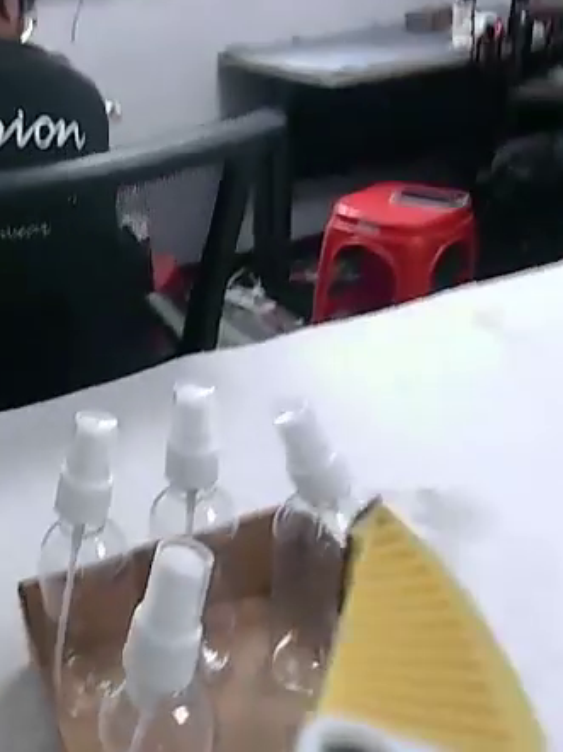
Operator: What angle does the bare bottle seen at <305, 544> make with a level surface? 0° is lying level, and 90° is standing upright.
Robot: 80 deg
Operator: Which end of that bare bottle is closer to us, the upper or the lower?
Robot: The upper end
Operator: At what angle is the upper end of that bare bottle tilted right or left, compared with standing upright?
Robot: Right by 3 deg
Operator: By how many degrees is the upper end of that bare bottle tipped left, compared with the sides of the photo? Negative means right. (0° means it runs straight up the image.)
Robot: -7
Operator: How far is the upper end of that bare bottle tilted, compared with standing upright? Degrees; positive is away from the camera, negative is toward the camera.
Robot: -9
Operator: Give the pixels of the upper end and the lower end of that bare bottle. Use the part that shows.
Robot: <322, 407> and <287, 690>
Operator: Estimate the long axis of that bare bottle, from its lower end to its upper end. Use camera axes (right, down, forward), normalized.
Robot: x=0.07, y=-0.77, z=-0.63
